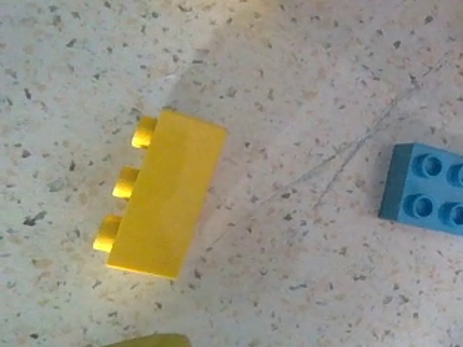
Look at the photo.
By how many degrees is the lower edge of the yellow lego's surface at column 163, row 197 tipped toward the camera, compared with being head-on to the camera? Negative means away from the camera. -2
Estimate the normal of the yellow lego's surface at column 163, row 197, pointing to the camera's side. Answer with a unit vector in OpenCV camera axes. (0.14, 0.00, -0.99)
